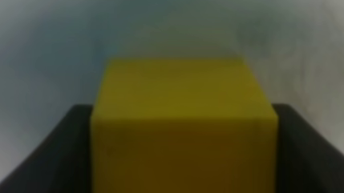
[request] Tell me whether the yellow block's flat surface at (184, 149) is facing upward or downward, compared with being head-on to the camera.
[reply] Downward
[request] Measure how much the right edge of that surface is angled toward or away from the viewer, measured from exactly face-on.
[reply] 7 degrees away from the viewer
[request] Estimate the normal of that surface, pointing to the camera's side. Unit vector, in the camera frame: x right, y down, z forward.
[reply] [0.10, 0.21, -0.97]
